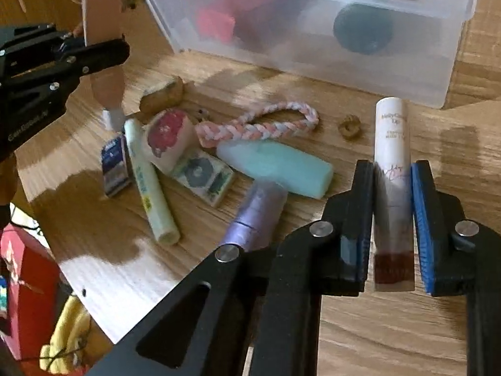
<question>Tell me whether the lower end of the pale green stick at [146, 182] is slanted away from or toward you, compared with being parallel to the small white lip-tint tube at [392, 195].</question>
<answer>Toward</answer>
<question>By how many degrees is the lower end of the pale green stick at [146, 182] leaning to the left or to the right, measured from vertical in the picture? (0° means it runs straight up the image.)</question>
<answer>18 degrees right</answer>
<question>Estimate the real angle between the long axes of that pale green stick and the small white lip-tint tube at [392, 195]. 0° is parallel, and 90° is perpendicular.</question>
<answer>45 degrees</answer>
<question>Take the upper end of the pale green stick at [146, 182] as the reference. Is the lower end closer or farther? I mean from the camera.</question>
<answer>Closer</answer>
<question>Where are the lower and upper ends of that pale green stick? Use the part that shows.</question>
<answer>[171, 245] and [129, 118]</answer>
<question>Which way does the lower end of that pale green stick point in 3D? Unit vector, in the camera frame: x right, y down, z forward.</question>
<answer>(0.48, 0.69, -0.54)</answer>
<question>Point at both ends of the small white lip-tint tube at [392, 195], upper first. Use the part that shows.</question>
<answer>[389, 97] and [394, 291]</answer>
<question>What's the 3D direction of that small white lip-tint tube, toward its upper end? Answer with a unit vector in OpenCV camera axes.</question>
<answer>(0.21, -0.92, 0.33)</answer>
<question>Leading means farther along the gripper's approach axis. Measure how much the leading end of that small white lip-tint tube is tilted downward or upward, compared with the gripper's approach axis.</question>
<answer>35 degrees up</answer>
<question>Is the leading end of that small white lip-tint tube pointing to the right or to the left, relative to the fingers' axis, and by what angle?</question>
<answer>1 degree left</answer>
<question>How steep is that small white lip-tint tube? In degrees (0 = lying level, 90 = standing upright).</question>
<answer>1 degree</answer>
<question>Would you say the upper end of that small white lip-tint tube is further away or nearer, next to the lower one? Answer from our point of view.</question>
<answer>Further away</answer>
